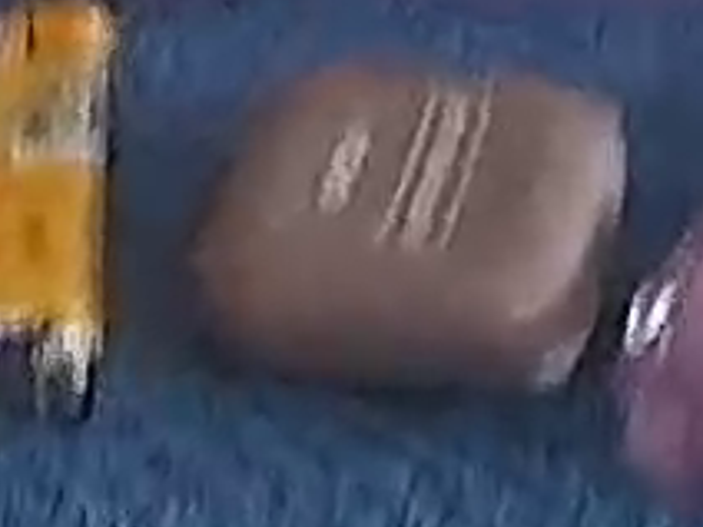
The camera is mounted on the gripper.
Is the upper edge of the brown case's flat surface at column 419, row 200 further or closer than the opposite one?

Further.

